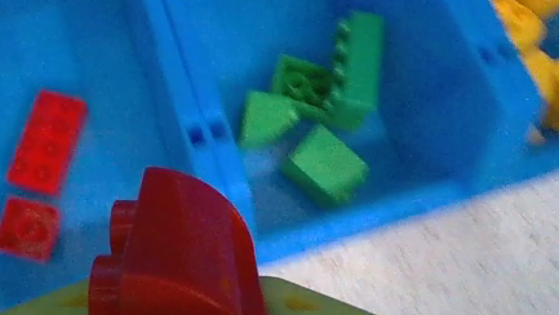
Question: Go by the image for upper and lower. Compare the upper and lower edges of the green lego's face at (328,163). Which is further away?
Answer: upper

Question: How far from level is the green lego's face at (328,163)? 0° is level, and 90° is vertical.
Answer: 2°

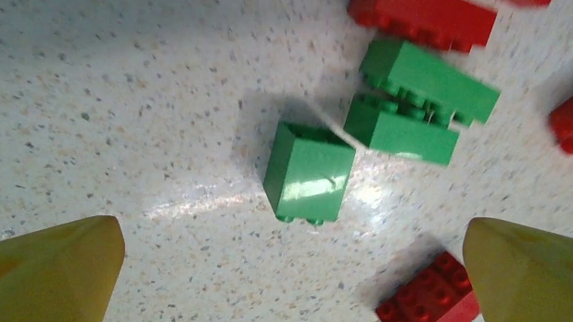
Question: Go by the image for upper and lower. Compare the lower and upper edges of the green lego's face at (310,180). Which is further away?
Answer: lower

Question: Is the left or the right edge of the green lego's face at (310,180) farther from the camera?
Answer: right

